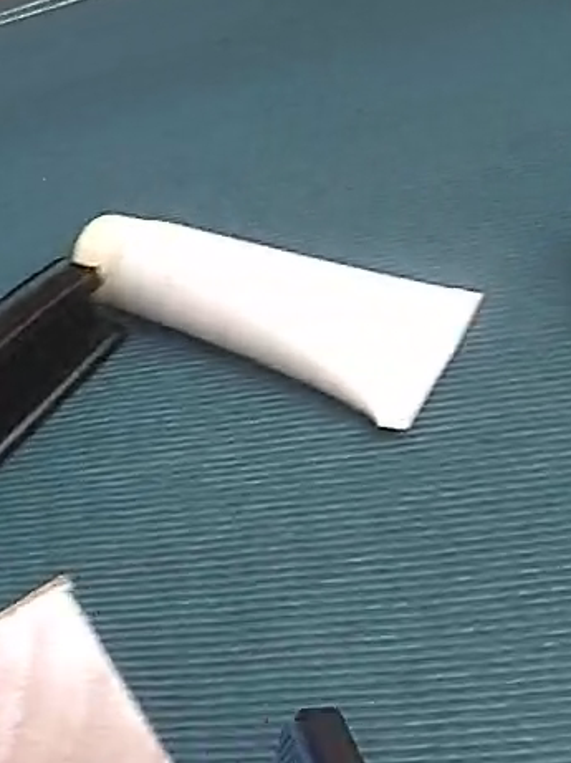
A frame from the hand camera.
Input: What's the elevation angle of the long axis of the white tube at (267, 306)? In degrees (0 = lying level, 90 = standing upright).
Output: 9°
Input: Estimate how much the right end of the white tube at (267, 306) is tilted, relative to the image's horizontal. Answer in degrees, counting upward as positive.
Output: -19
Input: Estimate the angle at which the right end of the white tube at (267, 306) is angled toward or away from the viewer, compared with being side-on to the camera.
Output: 29° toward
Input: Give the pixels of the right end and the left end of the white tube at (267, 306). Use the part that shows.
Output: (457, 376) and (75, 241)
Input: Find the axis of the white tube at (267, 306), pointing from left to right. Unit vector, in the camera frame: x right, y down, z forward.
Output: (0.84, 0.33, -0.42)
